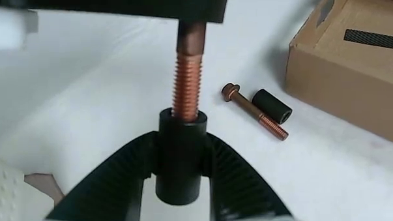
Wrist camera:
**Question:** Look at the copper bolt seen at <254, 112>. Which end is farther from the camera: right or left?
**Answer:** The left end.

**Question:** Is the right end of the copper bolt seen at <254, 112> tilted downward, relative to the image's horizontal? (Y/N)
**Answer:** Y

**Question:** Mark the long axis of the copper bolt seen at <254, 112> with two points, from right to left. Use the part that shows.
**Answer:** <286, 138> and <224, 86>

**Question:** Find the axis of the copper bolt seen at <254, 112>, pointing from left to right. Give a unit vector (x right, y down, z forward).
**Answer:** x=0.66, y=0.62, z=-0.42

